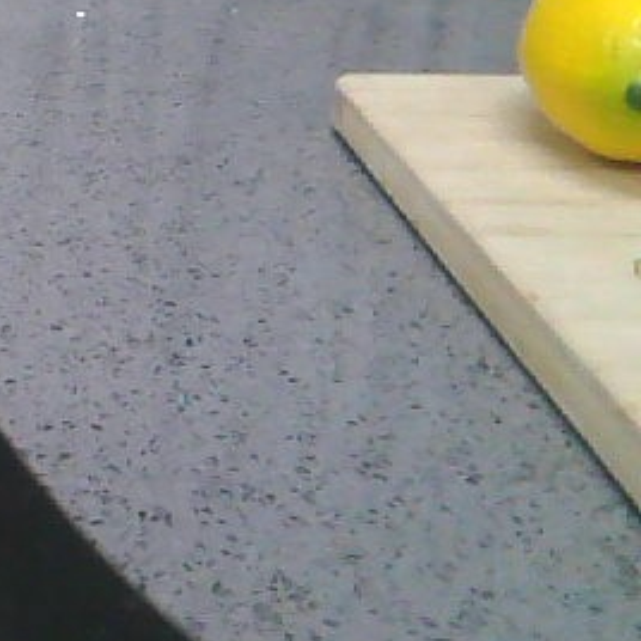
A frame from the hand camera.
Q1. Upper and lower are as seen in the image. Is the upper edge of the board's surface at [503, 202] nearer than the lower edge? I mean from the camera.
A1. no

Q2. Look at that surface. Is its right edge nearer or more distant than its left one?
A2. more distant

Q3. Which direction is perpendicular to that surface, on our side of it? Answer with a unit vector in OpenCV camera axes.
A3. x=0.13, y=-0.85, z=-0.51

